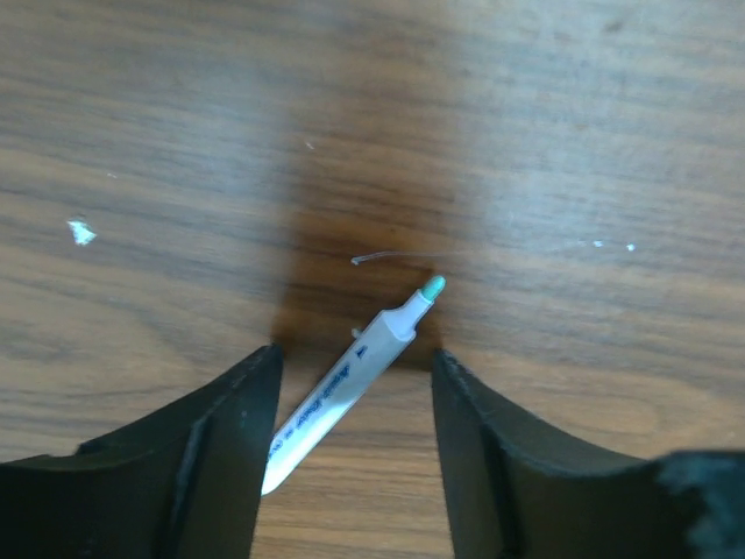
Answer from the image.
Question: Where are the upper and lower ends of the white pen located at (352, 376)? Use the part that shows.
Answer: (441, 276) and (254, 486)

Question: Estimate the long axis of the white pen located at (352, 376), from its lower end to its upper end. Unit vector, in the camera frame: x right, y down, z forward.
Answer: (0.59, -0.73, -0.35)

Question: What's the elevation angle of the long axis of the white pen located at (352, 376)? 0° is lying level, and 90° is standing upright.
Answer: 3°

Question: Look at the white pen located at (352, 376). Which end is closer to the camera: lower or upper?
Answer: Upper

